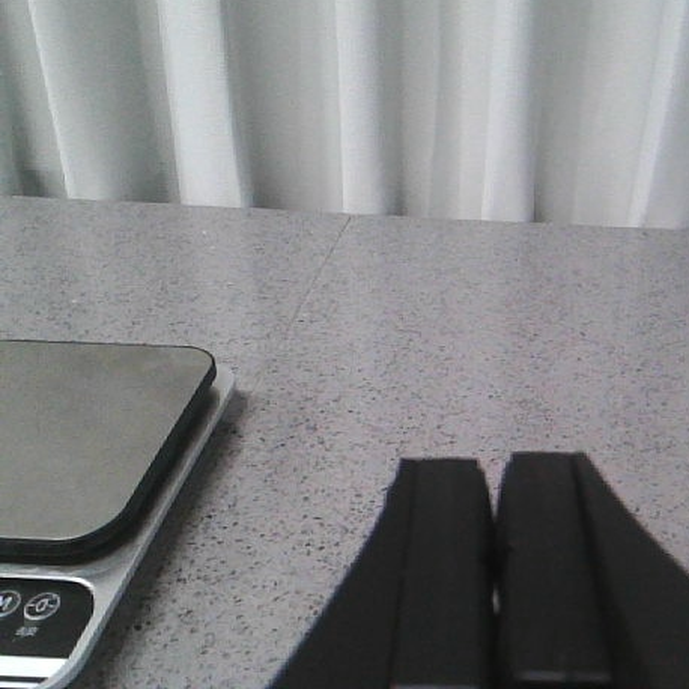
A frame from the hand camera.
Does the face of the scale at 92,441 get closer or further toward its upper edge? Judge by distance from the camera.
Further.
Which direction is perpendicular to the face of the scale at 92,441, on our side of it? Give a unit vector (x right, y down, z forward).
x=-0.05, y=-0.85, z=-0.53
